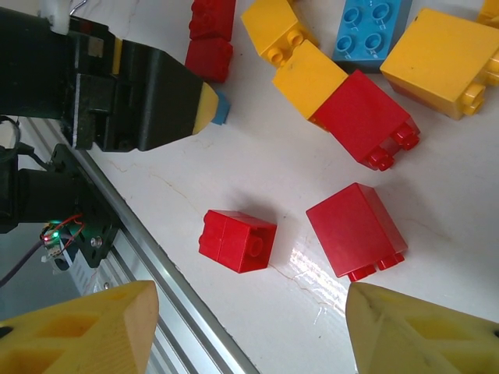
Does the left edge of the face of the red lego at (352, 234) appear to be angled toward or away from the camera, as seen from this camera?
away
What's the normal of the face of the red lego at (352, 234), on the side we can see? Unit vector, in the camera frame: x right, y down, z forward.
[-0.61, -0.10, -0.79]
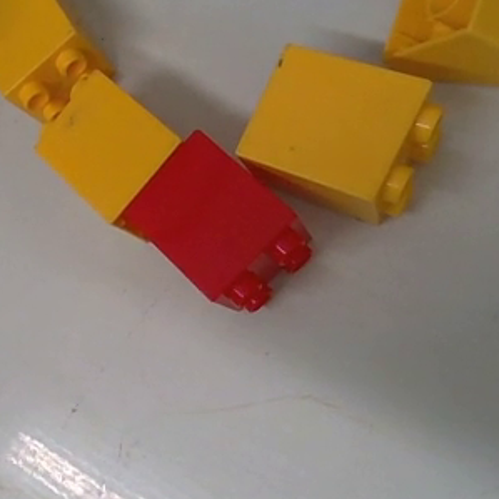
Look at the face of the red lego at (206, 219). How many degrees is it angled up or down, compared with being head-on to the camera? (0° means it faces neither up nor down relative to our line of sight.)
12 degrees up
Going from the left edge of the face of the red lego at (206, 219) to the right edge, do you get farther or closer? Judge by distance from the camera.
closer
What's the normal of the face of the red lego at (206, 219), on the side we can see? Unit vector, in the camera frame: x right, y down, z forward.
[-0.22, -0.16, -0.96]
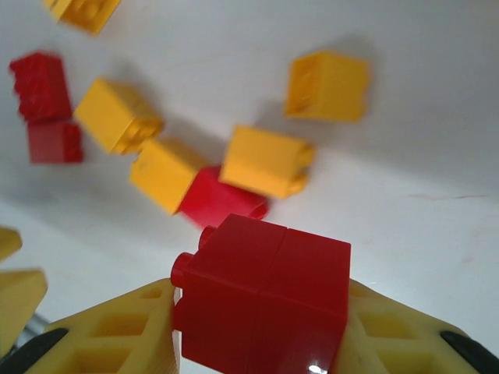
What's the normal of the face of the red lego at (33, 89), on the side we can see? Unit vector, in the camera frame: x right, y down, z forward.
[-0.27, 0.15, -0.95]
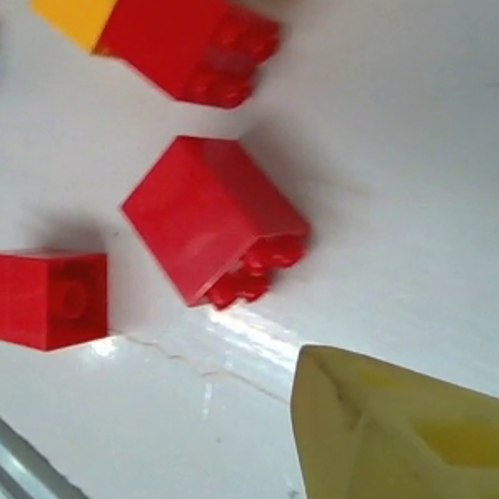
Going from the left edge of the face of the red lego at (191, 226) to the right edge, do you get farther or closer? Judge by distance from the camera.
closer
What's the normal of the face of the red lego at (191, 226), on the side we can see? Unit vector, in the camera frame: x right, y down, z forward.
[-0.52, 0.08, -0.85]
